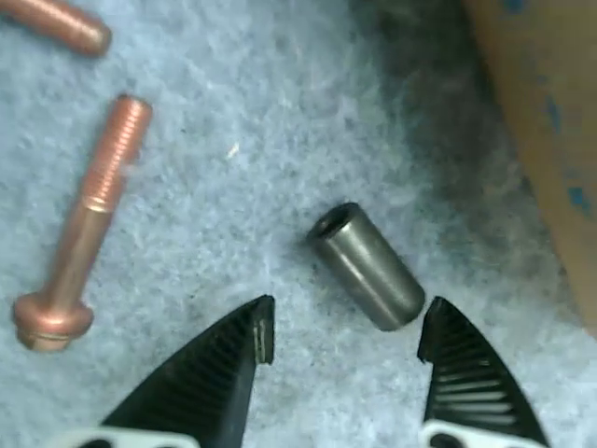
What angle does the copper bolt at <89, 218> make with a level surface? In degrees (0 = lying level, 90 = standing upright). 4°
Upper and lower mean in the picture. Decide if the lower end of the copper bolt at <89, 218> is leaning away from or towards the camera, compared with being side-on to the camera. Away from the camera
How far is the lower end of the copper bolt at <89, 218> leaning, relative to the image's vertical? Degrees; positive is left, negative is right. 21
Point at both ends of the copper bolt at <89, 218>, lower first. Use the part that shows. <38, 350> and <136, 97>
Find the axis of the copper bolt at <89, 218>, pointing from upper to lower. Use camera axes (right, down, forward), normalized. x=-0.44, y=0.87, z=0.23
